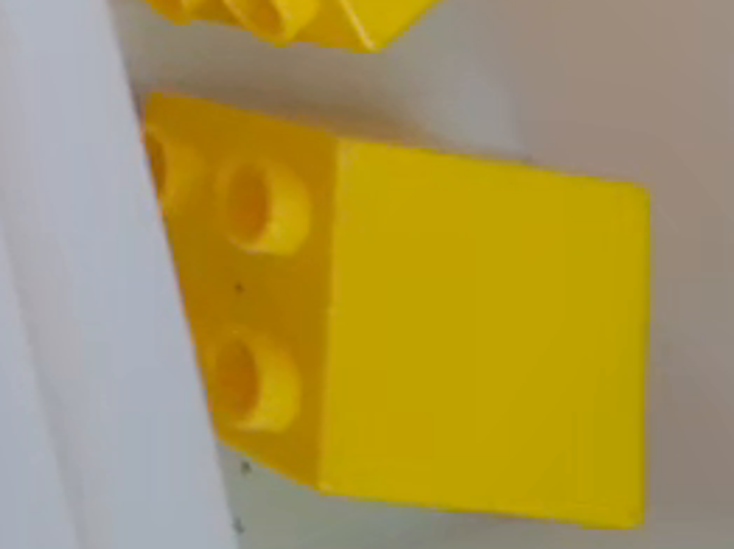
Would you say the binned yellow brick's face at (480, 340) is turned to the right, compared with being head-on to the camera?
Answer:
Yes
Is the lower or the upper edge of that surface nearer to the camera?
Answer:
Upper
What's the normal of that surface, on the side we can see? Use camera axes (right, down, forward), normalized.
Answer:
(0.63, 0.19, -0.75)
